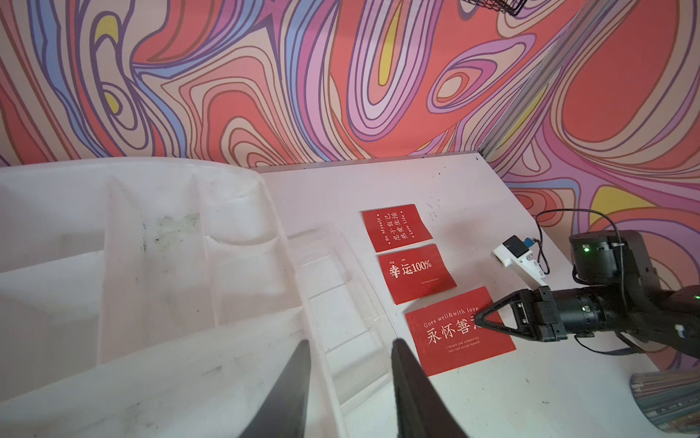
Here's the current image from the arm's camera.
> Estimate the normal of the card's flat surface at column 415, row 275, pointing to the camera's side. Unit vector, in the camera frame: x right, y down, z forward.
x=0.22, y=-0.58, z=-0.79
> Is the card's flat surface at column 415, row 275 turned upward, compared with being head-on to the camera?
Yes.
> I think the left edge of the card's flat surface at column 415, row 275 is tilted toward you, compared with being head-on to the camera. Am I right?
Yes.
